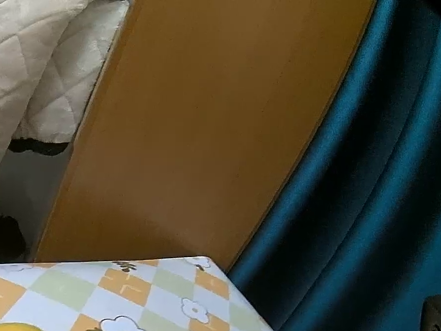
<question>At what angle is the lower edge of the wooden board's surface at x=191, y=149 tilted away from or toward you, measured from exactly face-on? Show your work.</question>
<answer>Normal (right, down, forward): (0.30, 0.33, -0.90)
Result: Away from me by 17°.</answer>
